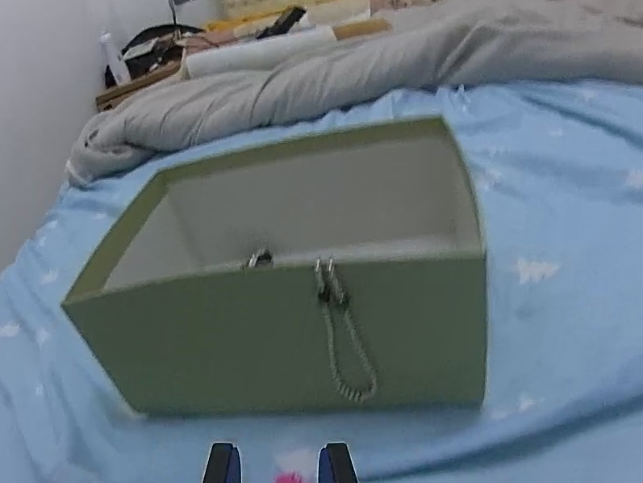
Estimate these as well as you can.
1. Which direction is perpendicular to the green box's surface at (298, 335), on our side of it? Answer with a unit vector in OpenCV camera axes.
(-0.14, 0.52, -0.85)
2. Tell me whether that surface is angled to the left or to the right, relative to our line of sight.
To the left
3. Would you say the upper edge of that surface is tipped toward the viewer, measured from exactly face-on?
Yes
